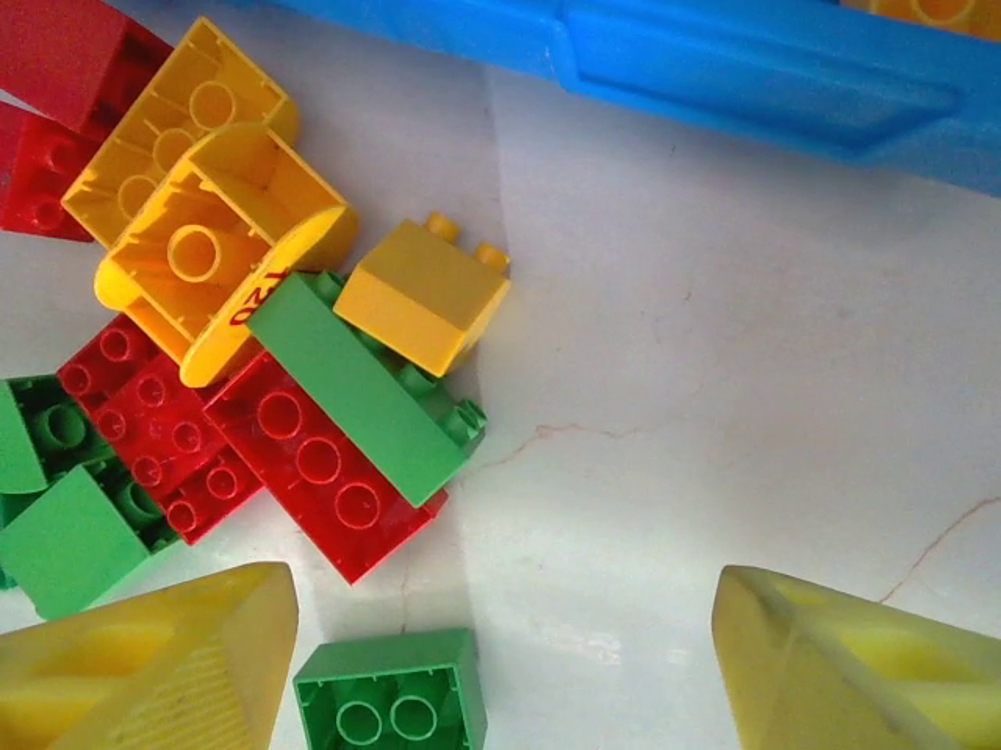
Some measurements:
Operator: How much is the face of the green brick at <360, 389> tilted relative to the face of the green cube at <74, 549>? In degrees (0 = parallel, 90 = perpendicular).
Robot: 0°
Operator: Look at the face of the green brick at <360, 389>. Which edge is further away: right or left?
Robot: Left
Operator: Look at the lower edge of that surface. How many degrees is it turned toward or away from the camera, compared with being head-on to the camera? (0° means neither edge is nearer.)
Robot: 7° away
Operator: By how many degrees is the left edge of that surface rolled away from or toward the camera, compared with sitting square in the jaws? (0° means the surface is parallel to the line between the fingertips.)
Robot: 6° away
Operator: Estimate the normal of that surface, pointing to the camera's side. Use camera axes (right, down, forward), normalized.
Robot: (-0.11, 0.10, -0.99)
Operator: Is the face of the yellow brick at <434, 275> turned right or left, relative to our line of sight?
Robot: Right
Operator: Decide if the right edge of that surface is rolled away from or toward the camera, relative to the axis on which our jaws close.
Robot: Away
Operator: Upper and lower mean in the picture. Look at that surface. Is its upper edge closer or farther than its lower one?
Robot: Farther
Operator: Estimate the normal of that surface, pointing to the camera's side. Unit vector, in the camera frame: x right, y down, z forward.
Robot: (0.28, -0.46, -0.84)
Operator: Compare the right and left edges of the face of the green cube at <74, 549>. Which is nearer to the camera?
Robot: Right
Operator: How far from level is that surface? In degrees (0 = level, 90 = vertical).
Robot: 0°
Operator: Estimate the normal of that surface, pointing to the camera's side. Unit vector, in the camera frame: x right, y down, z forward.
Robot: (-0.11, 0.10, -0.99)
